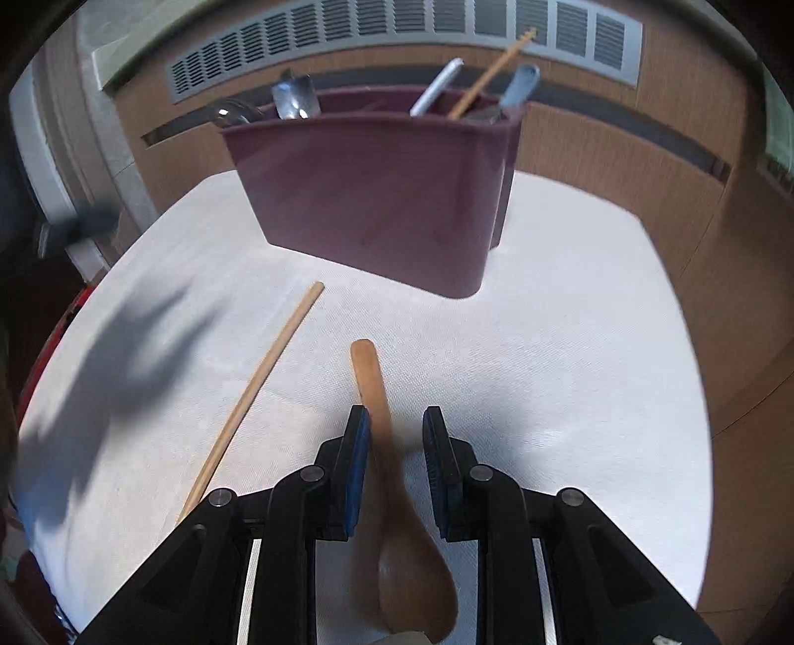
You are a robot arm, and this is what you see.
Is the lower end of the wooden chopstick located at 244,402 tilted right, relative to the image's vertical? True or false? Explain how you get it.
Ends: lower 182,526; upper 321,282
Result: False

